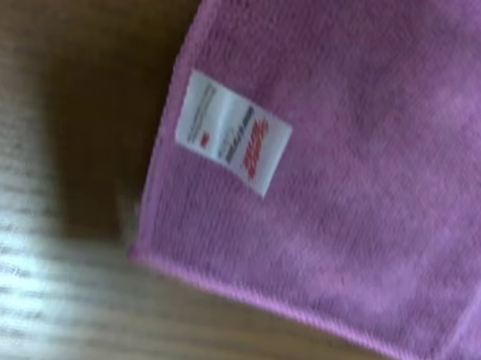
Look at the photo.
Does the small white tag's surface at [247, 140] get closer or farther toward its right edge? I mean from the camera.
Farther
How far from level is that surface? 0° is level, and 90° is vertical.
7°
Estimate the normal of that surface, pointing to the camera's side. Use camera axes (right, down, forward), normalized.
[0.13, 0.18, -0.98]
